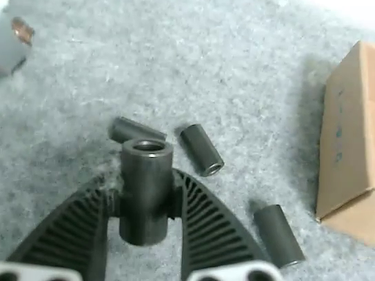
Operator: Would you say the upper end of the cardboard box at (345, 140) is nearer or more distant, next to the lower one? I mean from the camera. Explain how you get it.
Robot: Ends: upper (347, 43); lower (342, 239)
Axis, lower to upper (right, down, forward): x=0.32, y=-0.76, z=0.56
Result: more distant
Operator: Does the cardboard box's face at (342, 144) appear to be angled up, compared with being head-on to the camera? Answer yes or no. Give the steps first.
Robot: Normal (right, down, forward): x=-0.91, y=-0.41, z=-0.01
Result: yes
